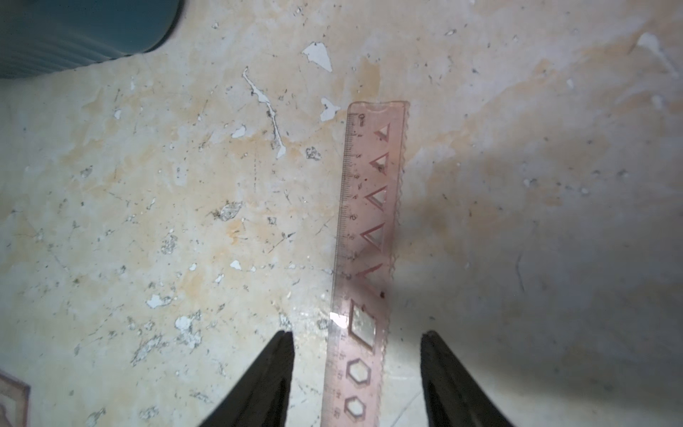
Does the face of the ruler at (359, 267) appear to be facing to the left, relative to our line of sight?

Yes.

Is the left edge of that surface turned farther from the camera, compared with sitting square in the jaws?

Yes.

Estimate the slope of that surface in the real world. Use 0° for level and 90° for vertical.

0°.

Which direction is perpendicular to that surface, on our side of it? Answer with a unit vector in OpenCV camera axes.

(-0.32, 0.05, -0.95)

